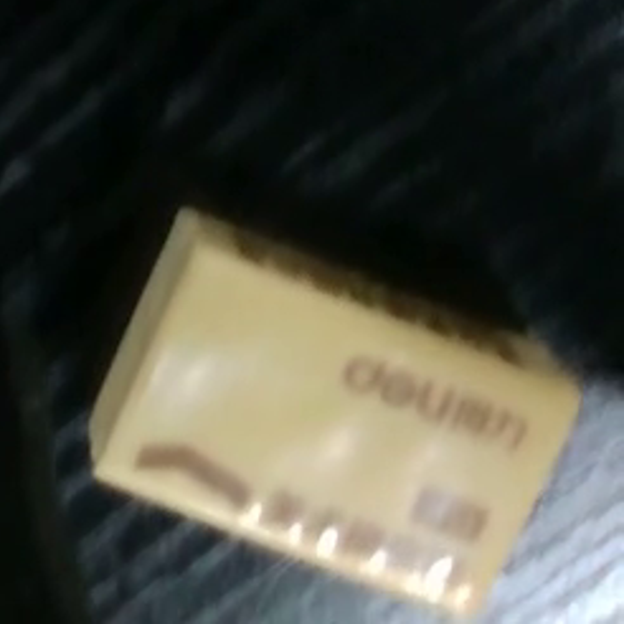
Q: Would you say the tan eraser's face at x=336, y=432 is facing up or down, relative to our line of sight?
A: down
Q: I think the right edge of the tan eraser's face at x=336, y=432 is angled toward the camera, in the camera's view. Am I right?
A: no
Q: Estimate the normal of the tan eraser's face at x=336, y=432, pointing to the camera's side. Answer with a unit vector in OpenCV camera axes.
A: (0.19, 0.29, -0.94)
